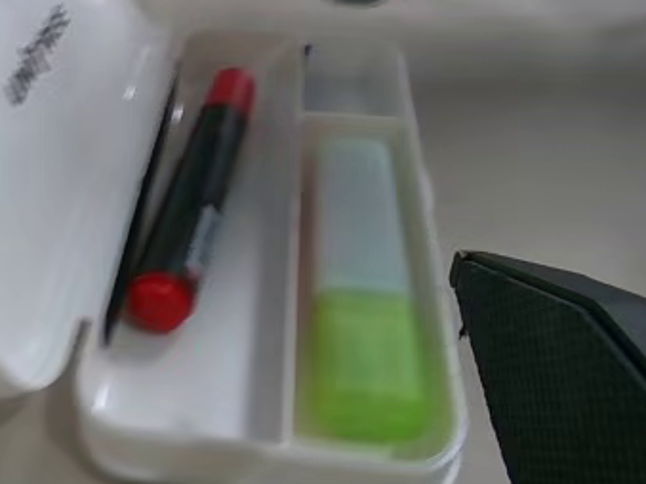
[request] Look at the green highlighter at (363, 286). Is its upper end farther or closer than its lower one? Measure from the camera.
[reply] farther
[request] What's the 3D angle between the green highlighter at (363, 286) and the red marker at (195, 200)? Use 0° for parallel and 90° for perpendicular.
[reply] 5 deg
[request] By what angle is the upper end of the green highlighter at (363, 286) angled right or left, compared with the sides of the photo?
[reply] 3 deg left
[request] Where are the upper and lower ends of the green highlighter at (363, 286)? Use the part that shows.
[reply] (354, 135) and (373, 443)
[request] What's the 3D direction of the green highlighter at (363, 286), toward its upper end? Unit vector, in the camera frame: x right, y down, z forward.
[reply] x=0.00, y=-0.63, z=0.77
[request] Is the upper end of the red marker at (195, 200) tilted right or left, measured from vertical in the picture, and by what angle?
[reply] 17 deg right
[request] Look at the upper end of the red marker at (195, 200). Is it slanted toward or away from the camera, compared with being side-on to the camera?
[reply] away from the camera
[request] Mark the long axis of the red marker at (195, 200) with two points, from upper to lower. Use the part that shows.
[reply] (236, 68) and (154, 331)
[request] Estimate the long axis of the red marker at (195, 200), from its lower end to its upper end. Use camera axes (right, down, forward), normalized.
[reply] x=0.07, y=-0.66, z=0.75
